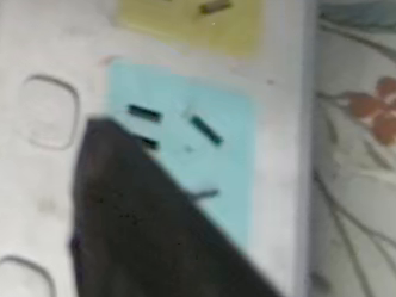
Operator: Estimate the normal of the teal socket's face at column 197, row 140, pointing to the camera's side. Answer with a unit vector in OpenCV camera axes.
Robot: (-0.07, -0.03, -1.00)
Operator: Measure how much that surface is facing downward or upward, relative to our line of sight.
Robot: Up by 2 degrees
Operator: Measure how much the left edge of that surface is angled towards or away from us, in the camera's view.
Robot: Away by 4 degrees
